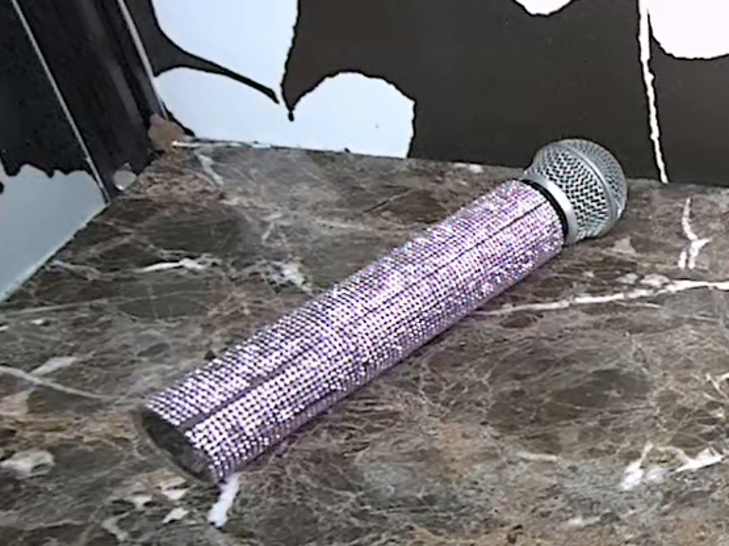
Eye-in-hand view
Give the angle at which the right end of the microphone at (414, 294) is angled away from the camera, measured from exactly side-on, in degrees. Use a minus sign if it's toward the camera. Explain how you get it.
Ends: right (616, 163); left (166, 455)
Axis, left to right (right, down, forward): [0.74, -0.52, 0.43]
Result: 28
